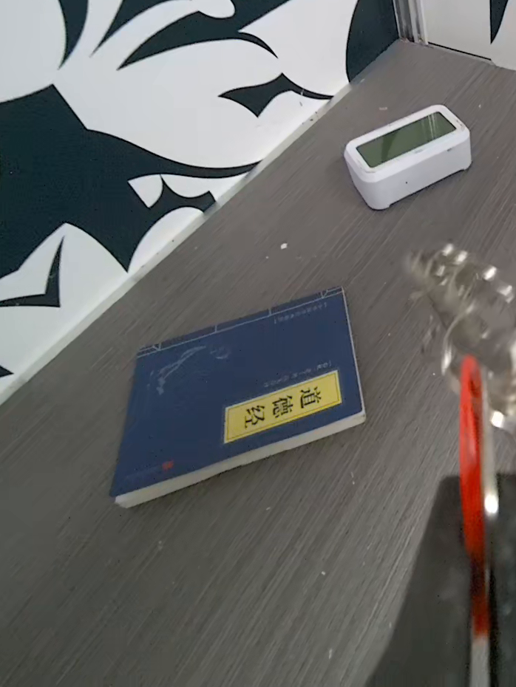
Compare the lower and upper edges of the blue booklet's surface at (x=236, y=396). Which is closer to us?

Lower

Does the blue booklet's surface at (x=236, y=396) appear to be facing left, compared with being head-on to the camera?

Yes

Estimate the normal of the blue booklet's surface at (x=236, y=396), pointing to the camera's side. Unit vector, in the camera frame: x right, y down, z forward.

[-0.34, -0.56, -0.75]

